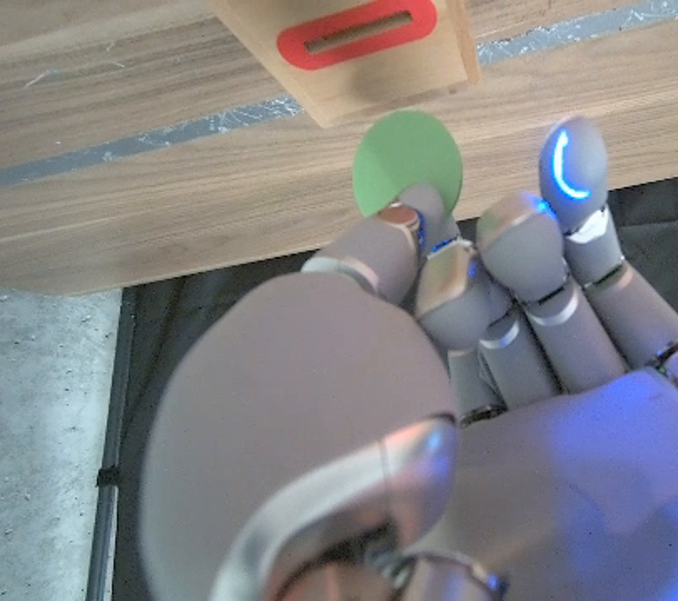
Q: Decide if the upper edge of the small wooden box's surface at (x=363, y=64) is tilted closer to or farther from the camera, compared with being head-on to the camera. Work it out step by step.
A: Normal (right, down, forward): [0.07, 0.97, -0.24]
Result: closer to the camera
